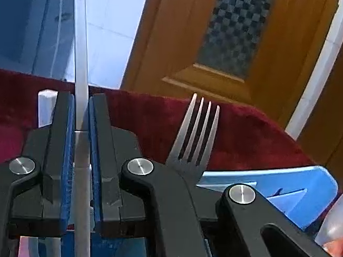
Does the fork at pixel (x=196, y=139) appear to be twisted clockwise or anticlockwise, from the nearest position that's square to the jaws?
Clockwise
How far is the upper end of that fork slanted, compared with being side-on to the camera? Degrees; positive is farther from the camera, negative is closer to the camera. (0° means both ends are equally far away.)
17
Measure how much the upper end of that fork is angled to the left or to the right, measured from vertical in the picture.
To the right by 19°
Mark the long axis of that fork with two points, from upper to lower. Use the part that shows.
(x=209, y=96) and (x=180, y=181)
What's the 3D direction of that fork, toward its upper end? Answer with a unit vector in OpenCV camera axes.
(0.32, -0.90, 0.30)
